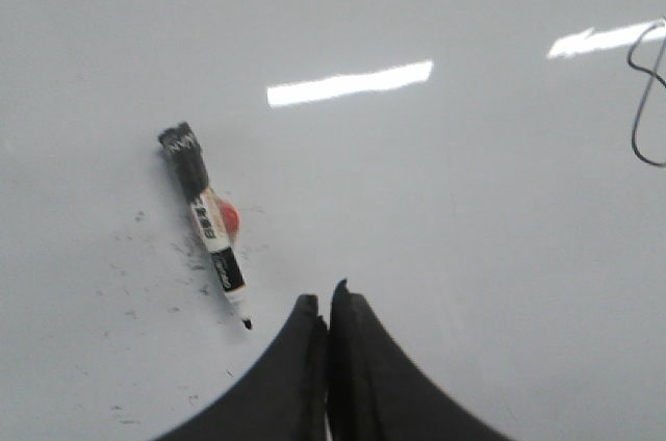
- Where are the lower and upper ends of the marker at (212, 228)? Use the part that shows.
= (249, 329) and (174, 125)
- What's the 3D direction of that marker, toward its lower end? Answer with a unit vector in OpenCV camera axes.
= [0.28, 0.93, 0.24]
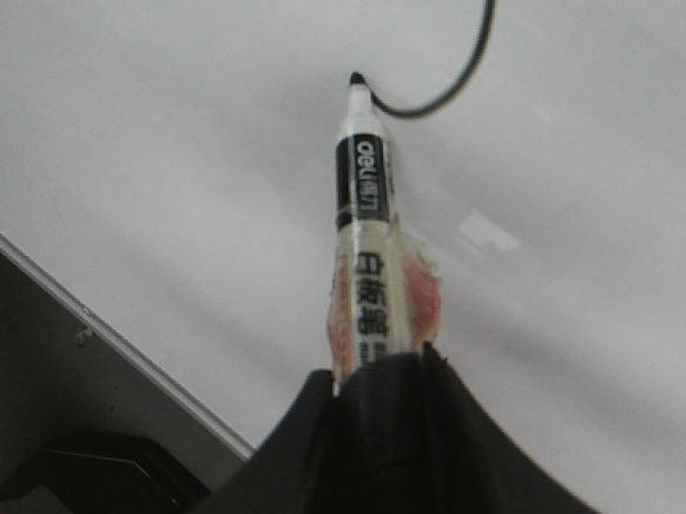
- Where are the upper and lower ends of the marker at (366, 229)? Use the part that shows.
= (360, 73) and (372, 381)
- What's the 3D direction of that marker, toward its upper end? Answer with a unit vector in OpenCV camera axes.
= [-0.01, -0.85, 0.53]
